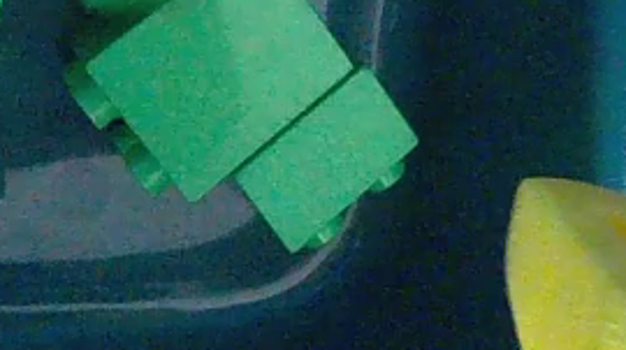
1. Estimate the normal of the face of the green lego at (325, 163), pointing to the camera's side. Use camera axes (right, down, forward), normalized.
[0.35, 0.29, -0.89]
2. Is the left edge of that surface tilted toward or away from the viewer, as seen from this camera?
Toward the viewer
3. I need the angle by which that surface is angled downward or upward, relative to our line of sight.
17° downward
